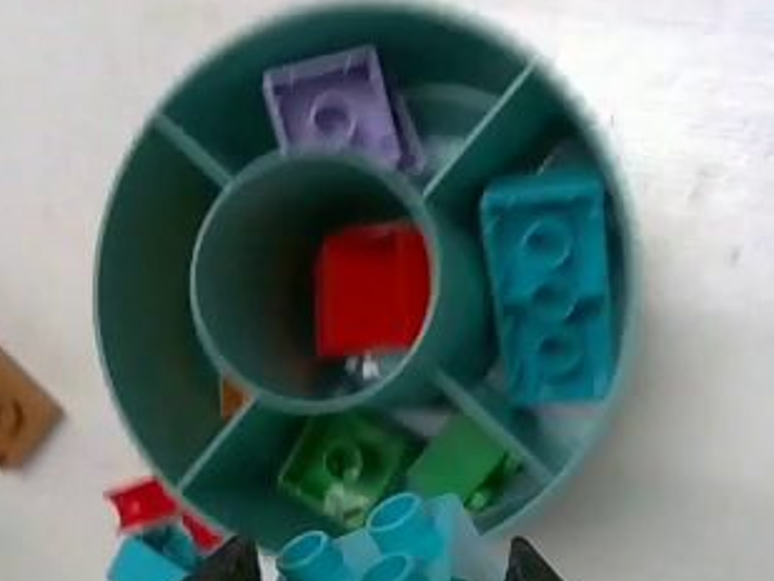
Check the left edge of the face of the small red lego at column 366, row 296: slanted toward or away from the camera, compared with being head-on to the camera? away from the camera
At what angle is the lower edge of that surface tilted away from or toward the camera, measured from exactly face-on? 6° toward the camera
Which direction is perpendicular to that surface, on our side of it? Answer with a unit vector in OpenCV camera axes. [-0.49, -0.09, -0.87]
